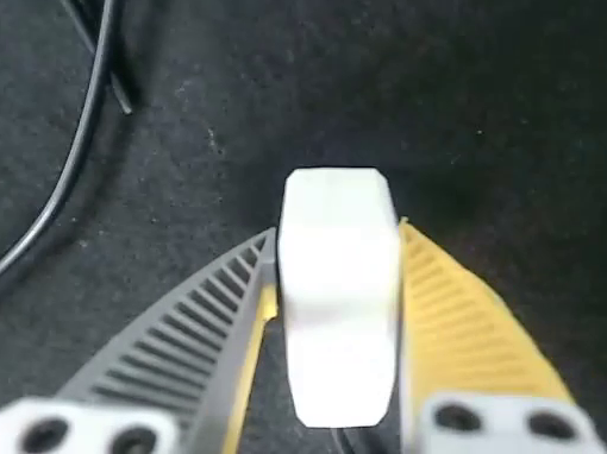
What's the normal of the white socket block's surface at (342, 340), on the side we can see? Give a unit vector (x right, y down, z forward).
[-0.04, 0.48, -0.87]
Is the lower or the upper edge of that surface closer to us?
upper
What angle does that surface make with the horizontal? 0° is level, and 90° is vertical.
6°
